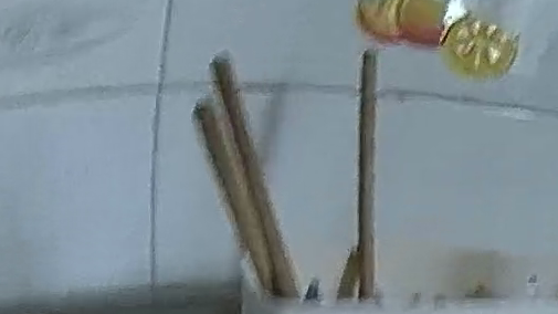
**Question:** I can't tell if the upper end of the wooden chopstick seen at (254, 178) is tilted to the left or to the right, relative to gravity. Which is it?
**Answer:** to the left

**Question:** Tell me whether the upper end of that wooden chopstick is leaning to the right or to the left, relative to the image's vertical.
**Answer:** to the left

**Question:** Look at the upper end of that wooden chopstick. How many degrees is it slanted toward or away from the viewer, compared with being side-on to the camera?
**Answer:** toward the viewer by 24°

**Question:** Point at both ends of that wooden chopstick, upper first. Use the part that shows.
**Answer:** (220, 55) and (293, 300)

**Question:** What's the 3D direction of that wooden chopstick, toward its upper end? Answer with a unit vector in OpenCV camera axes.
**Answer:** x=-0.26, y=-0.89, z=-0.38

